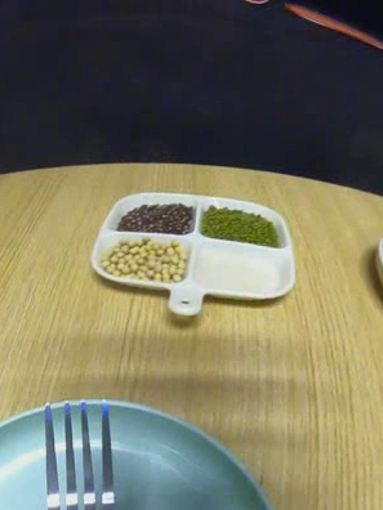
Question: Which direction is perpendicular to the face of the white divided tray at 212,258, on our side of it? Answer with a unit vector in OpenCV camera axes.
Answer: x=0.02, y=-0.80, z=-0.61

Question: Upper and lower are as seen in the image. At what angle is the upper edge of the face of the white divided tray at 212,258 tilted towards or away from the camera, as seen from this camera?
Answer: Away by 52 degrees.

